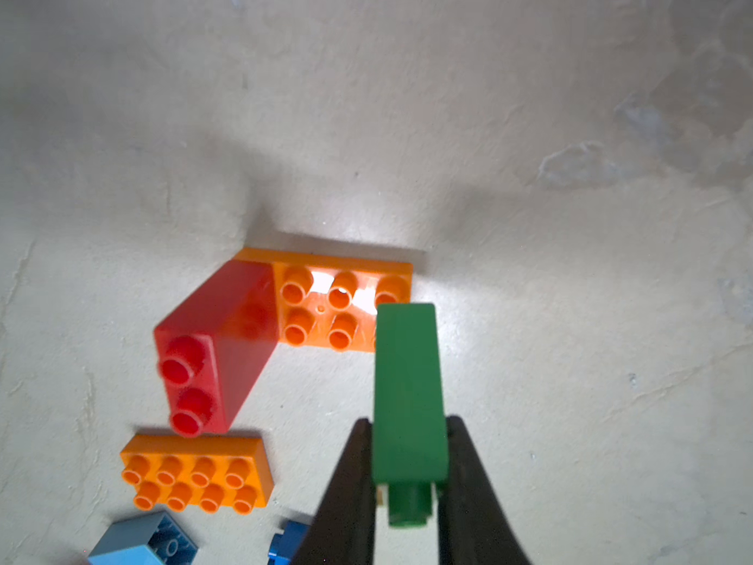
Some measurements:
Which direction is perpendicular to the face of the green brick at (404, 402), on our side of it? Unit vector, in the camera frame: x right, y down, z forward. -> (-0.03, -0.66, -0.75)
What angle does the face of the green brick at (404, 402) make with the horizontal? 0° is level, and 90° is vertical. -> 70 degrees
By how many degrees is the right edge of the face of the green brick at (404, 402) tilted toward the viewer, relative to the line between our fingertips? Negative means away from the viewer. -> -2
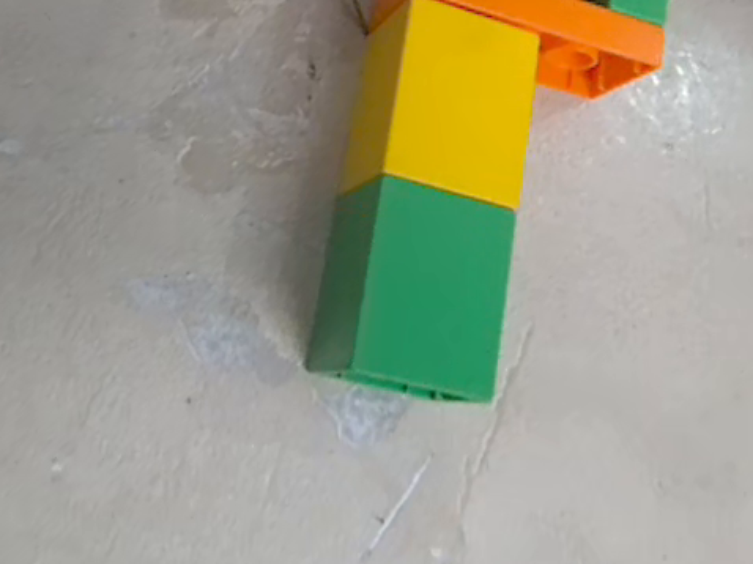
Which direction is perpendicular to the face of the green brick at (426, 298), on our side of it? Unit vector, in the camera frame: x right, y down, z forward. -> (0.26, -0.08, -0.96)
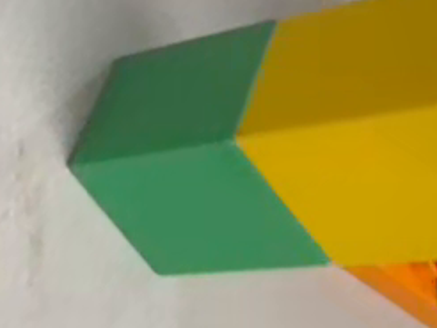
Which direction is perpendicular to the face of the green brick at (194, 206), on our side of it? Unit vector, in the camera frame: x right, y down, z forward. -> (-0.28, 0.72, -0.63)
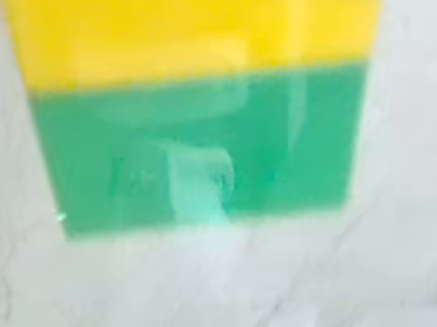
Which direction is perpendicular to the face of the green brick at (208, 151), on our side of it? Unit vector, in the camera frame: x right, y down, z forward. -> (0.08, 0.95, -0.30)
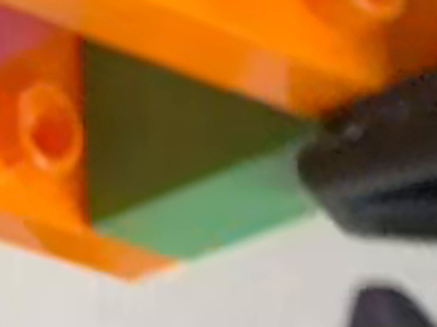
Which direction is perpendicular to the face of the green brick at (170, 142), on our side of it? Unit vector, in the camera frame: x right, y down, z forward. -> (-0.65, 0.18, -0.74)
